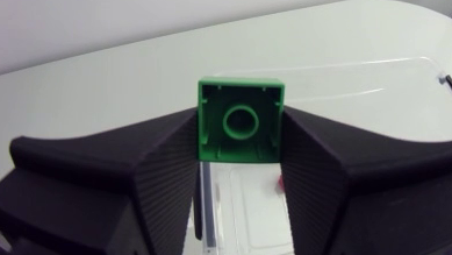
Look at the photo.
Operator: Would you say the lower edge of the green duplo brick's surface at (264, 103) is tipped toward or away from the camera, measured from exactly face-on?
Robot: Away
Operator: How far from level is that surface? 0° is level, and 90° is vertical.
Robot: 49°
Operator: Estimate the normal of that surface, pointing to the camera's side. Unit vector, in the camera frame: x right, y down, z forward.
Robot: x=-0.05, y=0.31, z=-0.95
